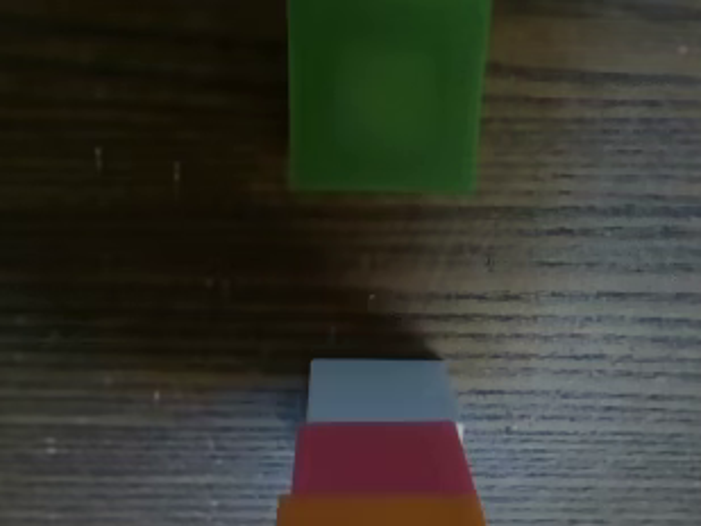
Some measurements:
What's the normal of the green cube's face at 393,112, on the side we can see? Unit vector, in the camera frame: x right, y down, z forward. (0.03, 0.25, -0.97)
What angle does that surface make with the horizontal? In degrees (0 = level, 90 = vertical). 1°
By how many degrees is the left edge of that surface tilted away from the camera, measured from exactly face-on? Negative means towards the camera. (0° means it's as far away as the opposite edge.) -5
